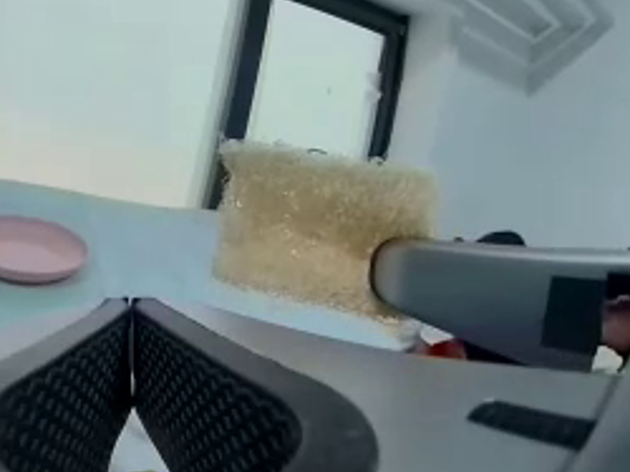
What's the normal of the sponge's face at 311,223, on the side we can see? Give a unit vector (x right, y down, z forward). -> x=-0.03, y=0.31, z=-0.95
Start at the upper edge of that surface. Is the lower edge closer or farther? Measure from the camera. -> farther
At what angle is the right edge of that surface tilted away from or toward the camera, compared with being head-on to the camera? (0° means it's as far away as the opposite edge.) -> 2° toward
